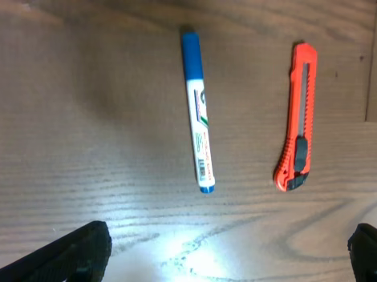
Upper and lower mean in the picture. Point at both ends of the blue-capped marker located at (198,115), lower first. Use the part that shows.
(207,193) and (189,32)
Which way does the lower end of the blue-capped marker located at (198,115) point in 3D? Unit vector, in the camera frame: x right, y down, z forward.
x=0.12, y=0.99, z=0.11
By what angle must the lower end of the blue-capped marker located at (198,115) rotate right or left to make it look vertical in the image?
turn it left by 6 degrees
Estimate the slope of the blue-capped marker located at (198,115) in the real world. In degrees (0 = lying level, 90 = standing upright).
1 degree
